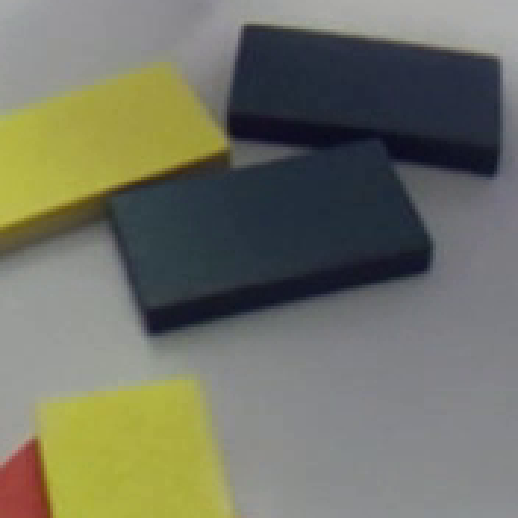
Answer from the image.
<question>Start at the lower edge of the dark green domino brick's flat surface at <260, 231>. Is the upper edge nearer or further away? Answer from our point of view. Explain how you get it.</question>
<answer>Normal (right, down, forward): [0.03, -0.64, -0.77]
Result: Further away</answer>
